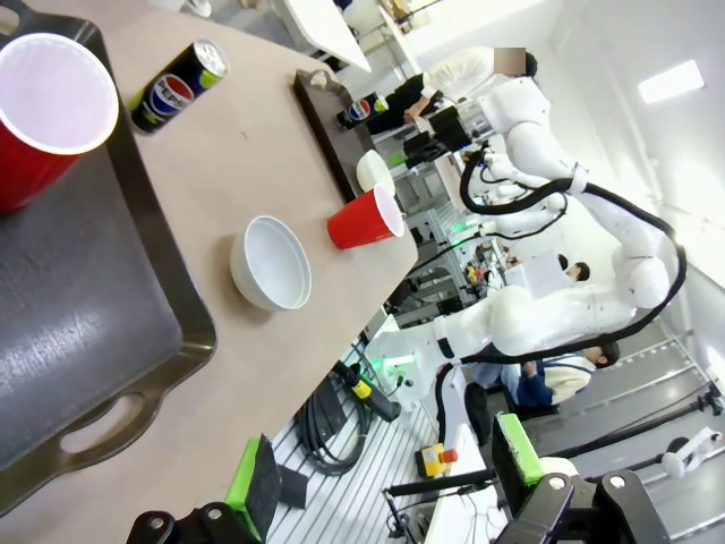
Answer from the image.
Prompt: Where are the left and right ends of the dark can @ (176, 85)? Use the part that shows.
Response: (134, 123) and (221, 50)

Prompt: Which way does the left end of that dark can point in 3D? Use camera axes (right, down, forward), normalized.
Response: (-0.87, 0.37, 0.34)

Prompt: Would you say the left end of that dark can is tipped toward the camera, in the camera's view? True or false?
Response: false

